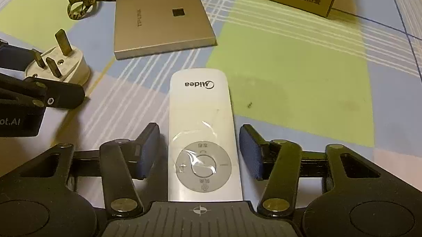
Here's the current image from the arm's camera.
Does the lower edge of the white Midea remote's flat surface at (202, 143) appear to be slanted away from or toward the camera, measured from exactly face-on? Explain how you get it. Normal (right, down, forward): (0.04, -0.53, -0.85)
Result: toward
